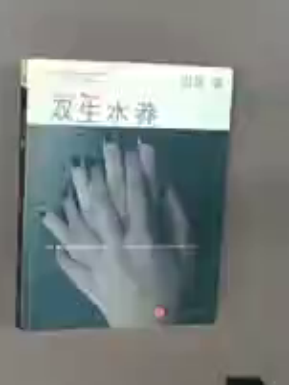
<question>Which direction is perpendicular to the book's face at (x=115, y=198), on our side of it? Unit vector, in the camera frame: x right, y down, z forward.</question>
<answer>[0.29, 0.15, -0.95]</answer>
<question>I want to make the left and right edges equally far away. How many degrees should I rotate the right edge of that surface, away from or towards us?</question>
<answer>Turn it towards us by 15°.</answer>
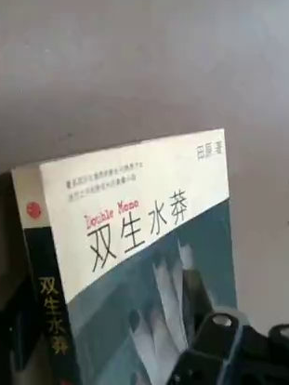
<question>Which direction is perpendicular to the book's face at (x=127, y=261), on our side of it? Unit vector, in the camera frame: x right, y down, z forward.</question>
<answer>[0.83, -0.02, -0.55]</answer>
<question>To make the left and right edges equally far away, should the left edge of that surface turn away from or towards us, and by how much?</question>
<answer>Turn it away from us by 54°.</answer>
